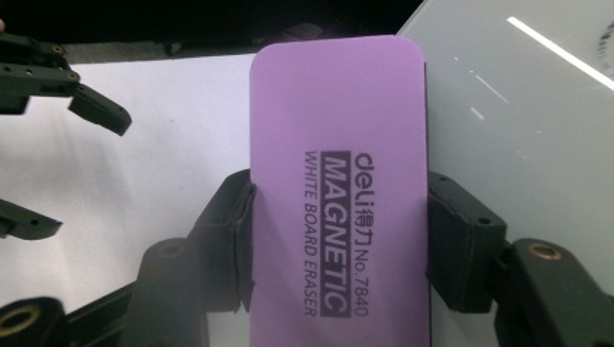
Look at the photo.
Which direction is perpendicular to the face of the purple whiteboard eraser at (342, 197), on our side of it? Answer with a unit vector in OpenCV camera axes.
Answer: x=-0.14, y=-0.01, z=-0.99
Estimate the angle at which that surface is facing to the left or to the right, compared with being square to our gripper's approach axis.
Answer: Left by 9°
